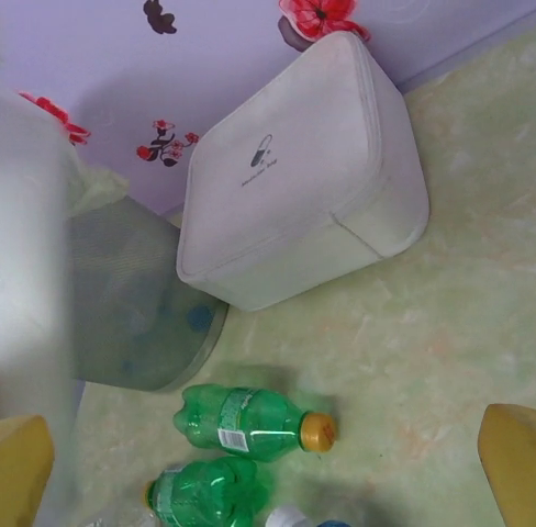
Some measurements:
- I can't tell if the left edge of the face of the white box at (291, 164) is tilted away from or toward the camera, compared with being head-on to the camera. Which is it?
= Away
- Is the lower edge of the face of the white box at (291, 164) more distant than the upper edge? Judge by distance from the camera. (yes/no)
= No
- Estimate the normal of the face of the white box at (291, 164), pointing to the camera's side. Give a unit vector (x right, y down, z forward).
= x=-0.67, y=-0.38, z=-0.64
